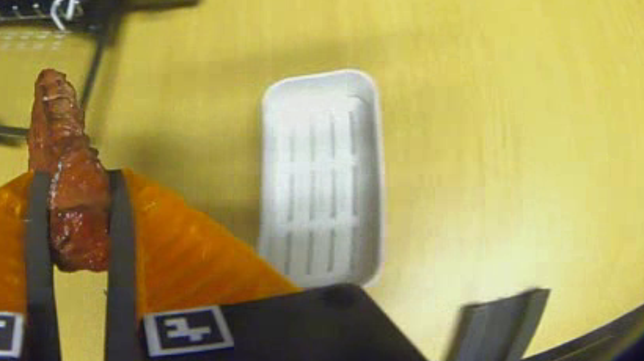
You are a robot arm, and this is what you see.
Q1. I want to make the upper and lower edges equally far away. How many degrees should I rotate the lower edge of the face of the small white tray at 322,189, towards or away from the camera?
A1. turn it away from the camera by 7°

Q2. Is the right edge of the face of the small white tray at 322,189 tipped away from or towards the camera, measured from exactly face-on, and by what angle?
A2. towards by 4°

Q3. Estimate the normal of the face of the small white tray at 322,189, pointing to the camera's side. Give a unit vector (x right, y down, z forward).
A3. x=-0.07, y=-0.14, z=-0.99

